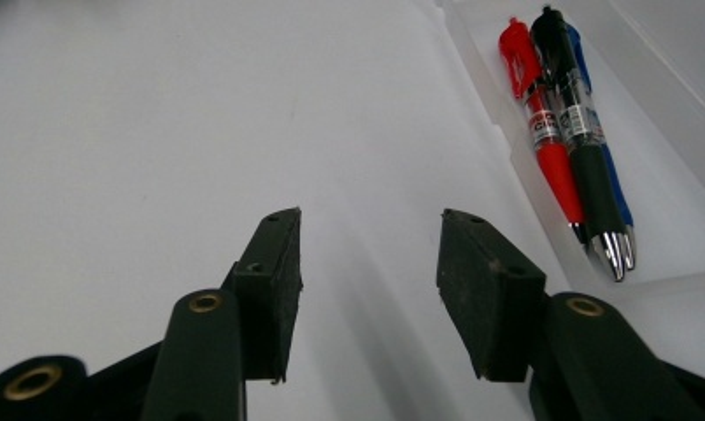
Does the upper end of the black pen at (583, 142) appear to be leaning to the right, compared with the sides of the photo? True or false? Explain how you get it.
Ends: upper (546, 6); lower (620, 279)
Result: False.

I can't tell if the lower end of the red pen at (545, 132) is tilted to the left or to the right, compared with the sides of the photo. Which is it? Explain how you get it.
Ends: lower (582, 243); upper (506, 20)
Result: To the right.

